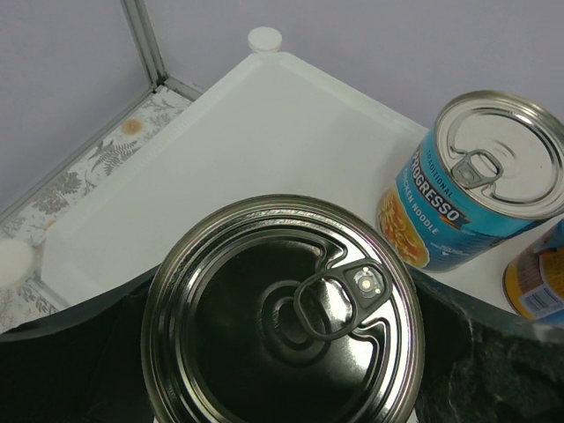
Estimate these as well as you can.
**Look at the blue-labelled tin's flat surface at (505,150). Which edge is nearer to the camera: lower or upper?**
The lower edge

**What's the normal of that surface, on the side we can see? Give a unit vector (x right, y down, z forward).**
x=0.02, y=-0.40, z=-0.92

